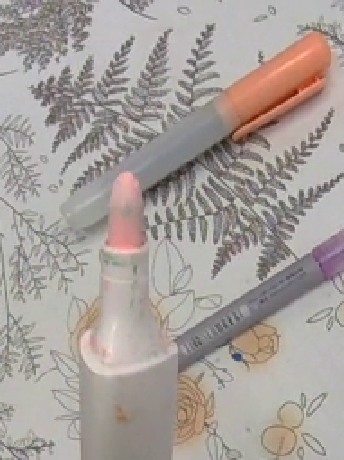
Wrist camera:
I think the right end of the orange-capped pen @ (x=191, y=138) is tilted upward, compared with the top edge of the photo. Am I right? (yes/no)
Yes.
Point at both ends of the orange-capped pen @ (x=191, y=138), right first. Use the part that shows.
(x=333, y=54) and (x=62, y=213)
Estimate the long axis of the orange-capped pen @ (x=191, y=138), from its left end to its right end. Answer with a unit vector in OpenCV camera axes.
[0.88, -0.47, -0.10]
